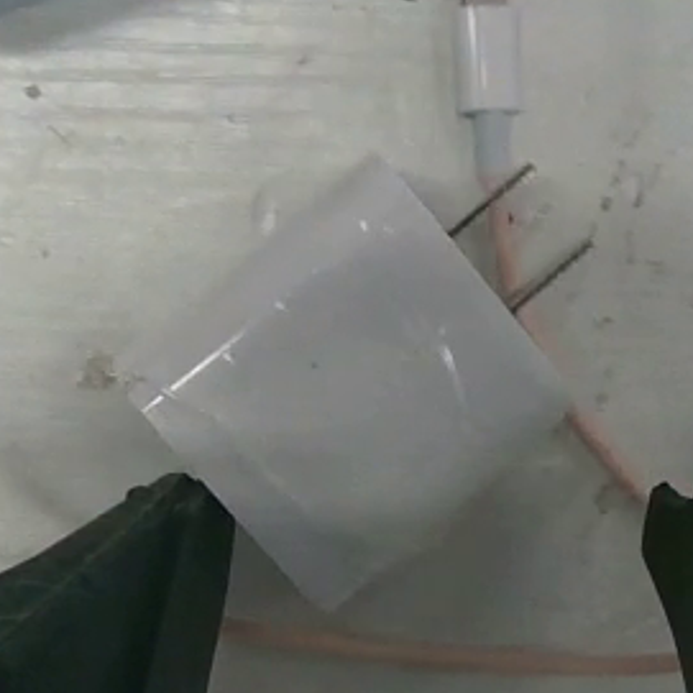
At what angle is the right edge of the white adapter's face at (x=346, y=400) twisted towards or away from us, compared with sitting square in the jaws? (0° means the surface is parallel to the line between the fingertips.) 11° away from us
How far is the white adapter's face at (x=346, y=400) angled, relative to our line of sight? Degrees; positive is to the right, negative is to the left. 5
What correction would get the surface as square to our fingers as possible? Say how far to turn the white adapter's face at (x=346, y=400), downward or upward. turn it 44° downward
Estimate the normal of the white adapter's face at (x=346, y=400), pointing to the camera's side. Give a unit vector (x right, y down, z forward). [0.09, 0.09, -0.99]
